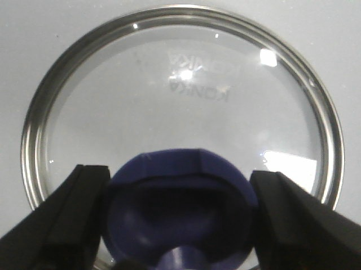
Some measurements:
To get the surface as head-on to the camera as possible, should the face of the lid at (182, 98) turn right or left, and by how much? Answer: 0°
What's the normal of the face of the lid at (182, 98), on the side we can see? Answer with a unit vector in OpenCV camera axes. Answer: x=-0.01, y=0.24, z=-0.97
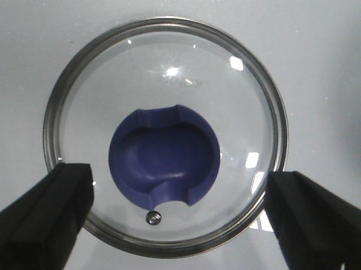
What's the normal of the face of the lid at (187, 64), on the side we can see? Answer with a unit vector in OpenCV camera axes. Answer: x=0.03, y=0.15, z=-0.99
